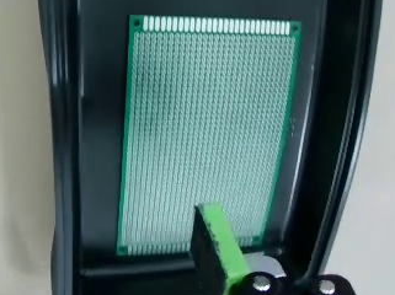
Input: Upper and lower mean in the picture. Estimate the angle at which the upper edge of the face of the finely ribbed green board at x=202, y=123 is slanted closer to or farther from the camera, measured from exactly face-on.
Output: closer by 22 degrees
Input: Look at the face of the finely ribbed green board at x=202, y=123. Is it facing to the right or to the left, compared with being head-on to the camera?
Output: right
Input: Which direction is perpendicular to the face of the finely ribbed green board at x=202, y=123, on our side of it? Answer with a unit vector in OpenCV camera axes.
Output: (0.29, 0.41, -0.86)
